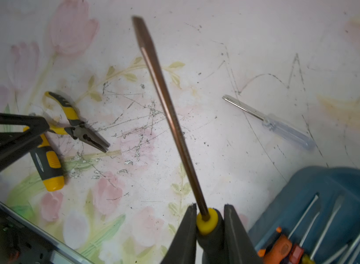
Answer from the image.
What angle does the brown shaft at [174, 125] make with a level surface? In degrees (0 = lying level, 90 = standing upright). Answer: 24°
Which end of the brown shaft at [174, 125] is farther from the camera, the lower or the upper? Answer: lower
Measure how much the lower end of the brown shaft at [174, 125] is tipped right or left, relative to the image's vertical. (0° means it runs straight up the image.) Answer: 19° right
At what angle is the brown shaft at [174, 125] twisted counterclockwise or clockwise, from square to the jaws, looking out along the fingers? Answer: 15° counterclockwise
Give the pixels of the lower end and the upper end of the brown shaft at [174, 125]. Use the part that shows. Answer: [207, 220] and [136, 15]
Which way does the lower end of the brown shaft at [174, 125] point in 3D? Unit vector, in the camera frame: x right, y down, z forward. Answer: [0.32, 0.90, 0.31]
